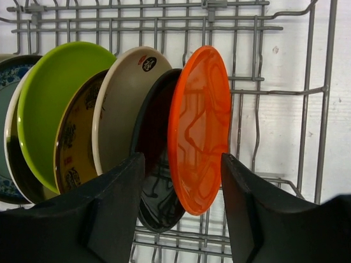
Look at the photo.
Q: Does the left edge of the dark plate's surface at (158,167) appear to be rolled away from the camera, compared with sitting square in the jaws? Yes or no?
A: No
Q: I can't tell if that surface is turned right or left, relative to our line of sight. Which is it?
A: Right
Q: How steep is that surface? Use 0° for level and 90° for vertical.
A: 71 deg
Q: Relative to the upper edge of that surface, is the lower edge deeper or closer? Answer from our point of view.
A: Deeper
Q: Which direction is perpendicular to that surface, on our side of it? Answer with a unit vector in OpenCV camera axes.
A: (0.85, 0.11, -0.51)
